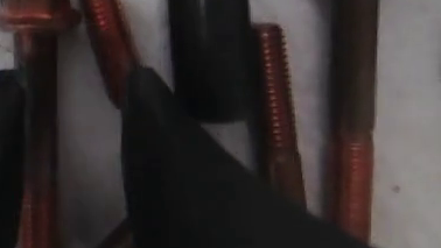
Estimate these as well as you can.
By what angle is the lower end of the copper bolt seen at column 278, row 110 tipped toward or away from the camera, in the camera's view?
18 deg away

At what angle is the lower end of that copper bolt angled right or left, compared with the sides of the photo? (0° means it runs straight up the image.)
6 deg right

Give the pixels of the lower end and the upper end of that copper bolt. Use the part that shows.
column 288, row 206 and column 268, row 23

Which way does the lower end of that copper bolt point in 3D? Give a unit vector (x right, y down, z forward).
x=0.07, y=0.94, z=0.33

